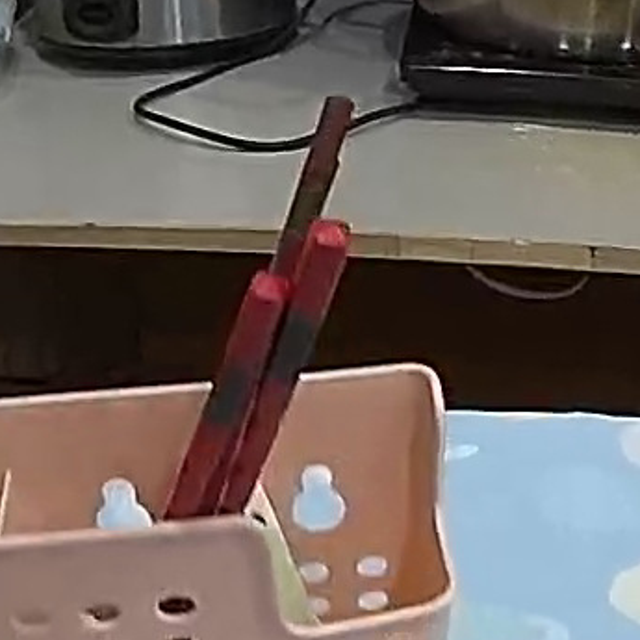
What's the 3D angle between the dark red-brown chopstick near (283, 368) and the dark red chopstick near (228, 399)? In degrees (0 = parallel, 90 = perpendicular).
2°

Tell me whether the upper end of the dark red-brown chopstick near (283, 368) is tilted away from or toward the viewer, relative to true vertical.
Toward

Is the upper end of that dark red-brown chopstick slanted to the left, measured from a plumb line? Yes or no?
No

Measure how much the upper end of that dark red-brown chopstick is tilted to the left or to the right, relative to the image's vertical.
21° right

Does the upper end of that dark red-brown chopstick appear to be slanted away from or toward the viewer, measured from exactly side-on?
Toward

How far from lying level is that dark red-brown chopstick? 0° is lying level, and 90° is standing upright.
65°

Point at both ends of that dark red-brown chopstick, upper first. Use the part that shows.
(338, 221) and (228, 516)

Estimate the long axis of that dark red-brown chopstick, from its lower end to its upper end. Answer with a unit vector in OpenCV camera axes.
[0.26, -0.67, -0.70]

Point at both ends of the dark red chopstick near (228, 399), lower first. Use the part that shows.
(180, 524) and (276, 273)

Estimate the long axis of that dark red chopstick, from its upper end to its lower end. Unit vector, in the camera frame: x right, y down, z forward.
[-0.29, 0.67, 0.68]

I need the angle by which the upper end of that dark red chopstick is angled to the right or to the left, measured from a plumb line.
17° right

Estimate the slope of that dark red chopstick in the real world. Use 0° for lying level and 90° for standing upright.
65°

